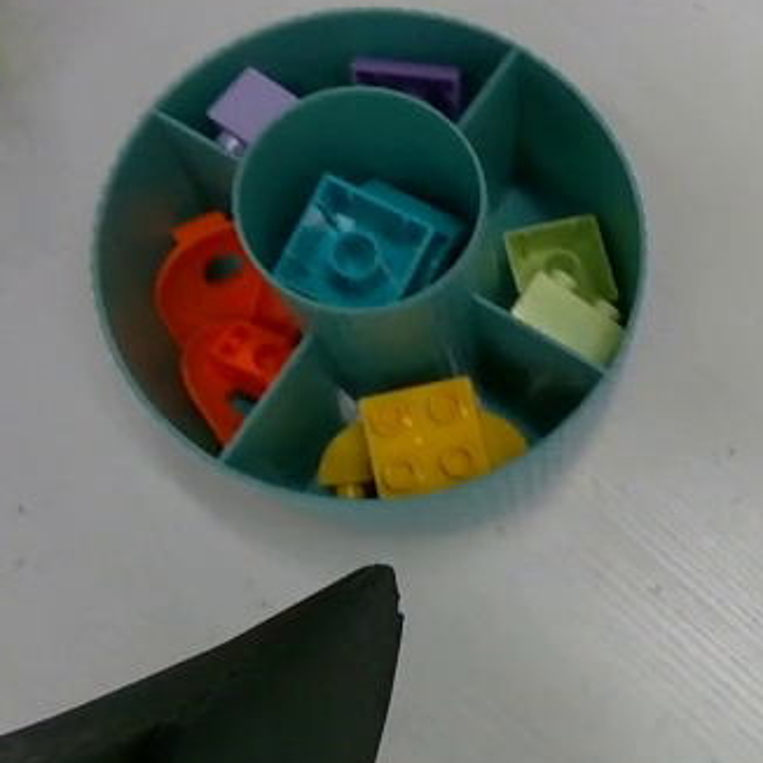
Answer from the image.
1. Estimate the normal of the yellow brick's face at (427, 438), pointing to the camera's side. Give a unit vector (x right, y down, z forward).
[-0.19, -0.31, -0.93]
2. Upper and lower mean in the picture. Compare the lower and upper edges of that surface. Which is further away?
Upper
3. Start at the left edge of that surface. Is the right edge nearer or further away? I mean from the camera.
Nearer
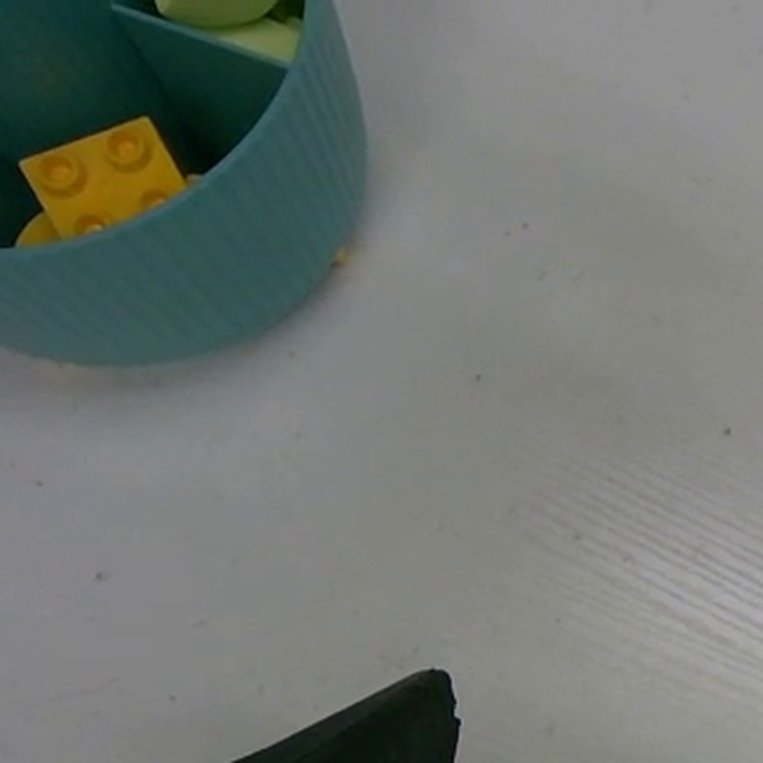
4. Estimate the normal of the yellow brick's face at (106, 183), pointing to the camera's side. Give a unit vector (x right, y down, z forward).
[-0.21, -0.33, -0.92]
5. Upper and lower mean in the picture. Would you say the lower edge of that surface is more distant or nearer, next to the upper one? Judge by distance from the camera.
Nearer
